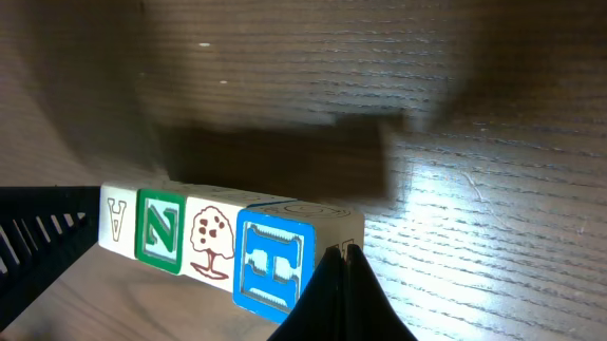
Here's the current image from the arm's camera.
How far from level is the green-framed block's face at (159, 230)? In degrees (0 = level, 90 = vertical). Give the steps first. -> Normal (right, down, forward): x=-0.60, y=0.03, z=-0.80
Up: x=-0.47, y=0.35, z=-0.81
Result: 20 deg
